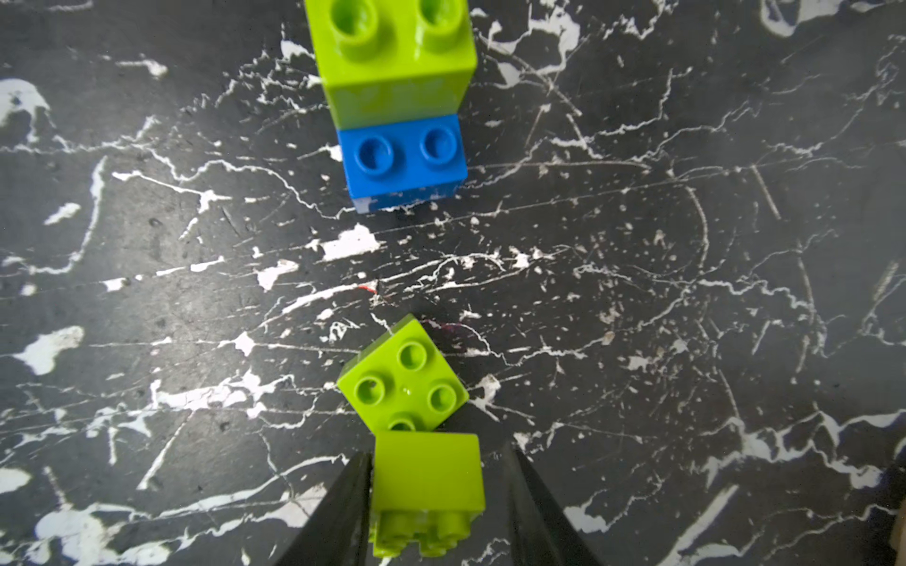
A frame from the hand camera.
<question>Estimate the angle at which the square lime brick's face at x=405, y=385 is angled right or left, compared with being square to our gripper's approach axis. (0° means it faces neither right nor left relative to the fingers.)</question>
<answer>10 degrees right.</answer>
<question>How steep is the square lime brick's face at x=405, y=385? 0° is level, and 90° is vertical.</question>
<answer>3 degrees.</answer>
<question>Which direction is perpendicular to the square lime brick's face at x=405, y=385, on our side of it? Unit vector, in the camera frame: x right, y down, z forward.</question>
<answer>x=0.19, y=-0.03, z=-0.98</answer>
